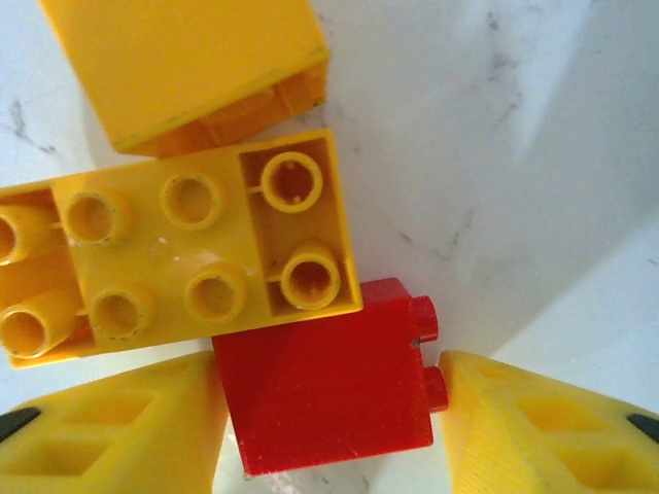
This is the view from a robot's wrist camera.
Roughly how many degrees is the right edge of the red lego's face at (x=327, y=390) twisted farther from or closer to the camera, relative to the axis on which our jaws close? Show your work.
Normal (right, down, forward): [-0.04, 0.16, -0.99]
Line between the fingertips: [1.00, 0.01, -0.01]
Result: 1 deg closer to the camera
